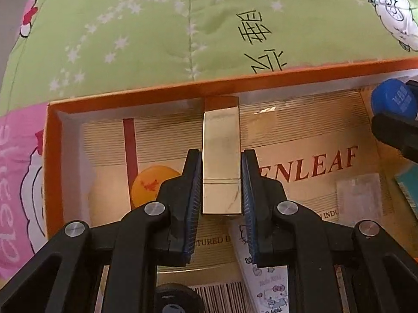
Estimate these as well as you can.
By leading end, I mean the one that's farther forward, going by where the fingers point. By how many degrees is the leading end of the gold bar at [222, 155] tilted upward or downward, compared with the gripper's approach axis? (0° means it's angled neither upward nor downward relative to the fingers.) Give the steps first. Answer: Ends: upper [223, 96]; lower [222, 214]
Axis, lower to upper (right, down, forward): x=0.03, y=-0.97, z=0.24
Fingers: x=0.04, y=-0.50, z=0.87
Result: 46 degrees up.
